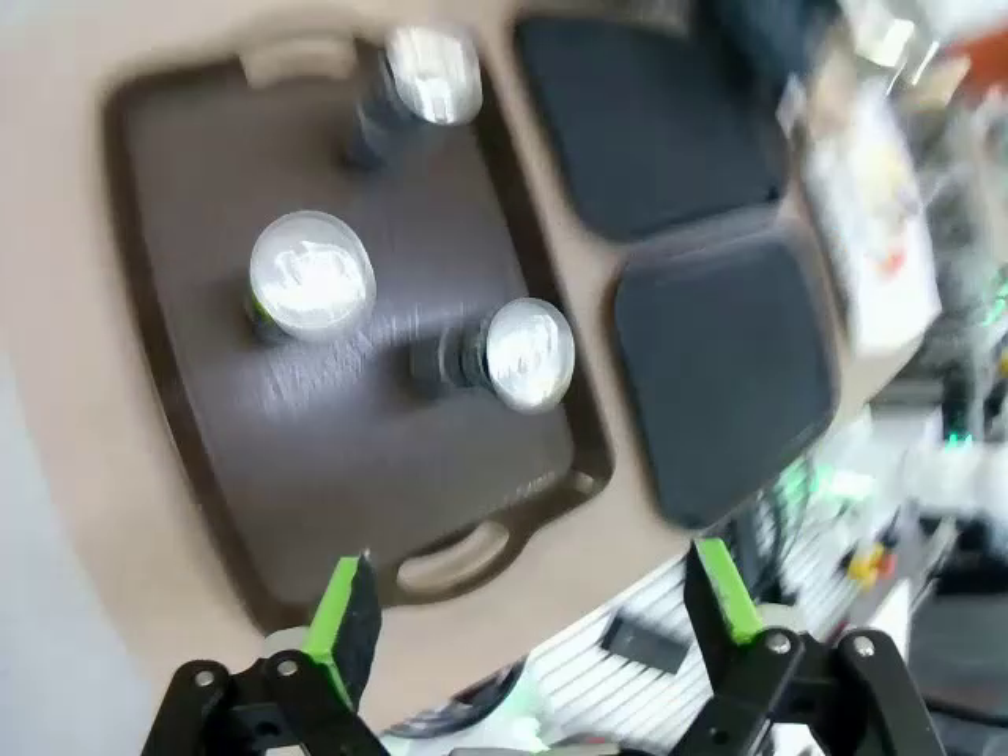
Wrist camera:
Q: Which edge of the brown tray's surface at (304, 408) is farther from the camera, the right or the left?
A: right
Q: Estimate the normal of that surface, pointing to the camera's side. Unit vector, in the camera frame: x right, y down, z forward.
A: x=0.48, y=-0.02, z=-0.88
